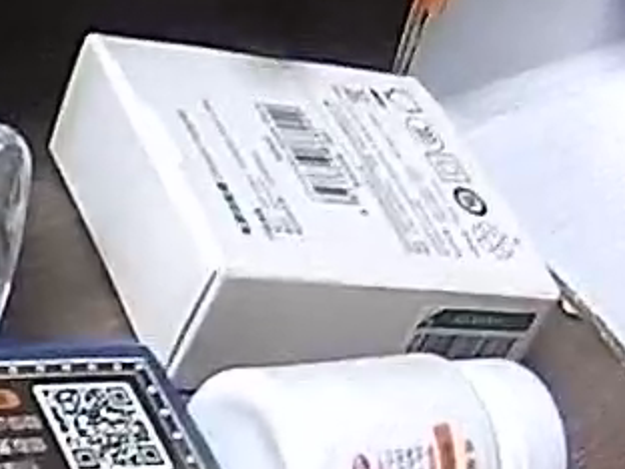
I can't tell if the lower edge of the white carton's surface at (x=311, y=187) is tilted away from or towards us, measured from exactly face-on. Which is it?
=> towards us
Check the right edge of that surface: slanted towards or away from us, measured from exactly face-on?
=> away from us
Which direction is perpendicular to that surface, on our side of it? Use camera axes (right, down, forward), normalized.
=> [0.44, -0.74, -0.51]
